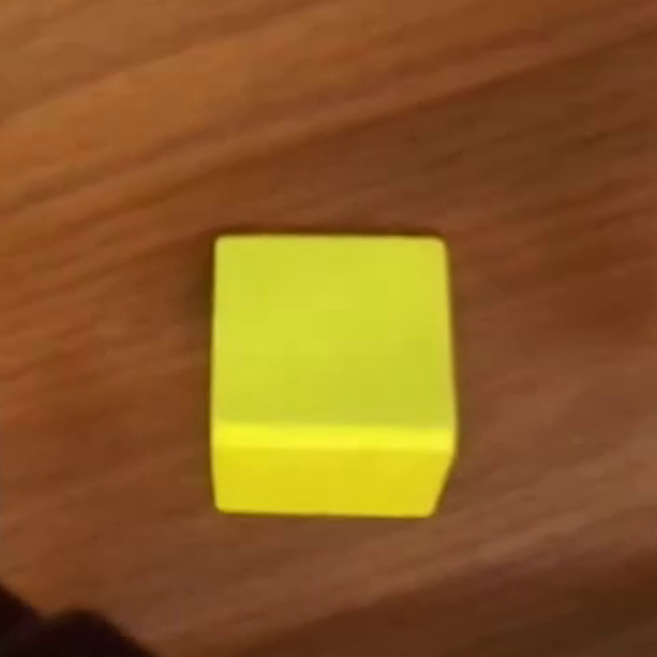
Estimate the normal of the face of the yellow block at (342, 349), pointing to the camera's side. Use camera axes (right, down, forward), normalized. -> x=0.02, y=-0.46, z=-0.89
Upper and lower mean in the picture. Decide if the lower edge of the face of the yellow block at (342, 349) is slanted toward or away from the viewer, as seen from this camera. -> Toward
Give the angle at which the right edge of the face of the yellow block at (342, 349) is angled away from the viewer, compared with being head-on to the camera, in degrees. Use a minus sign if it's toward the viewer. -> 2
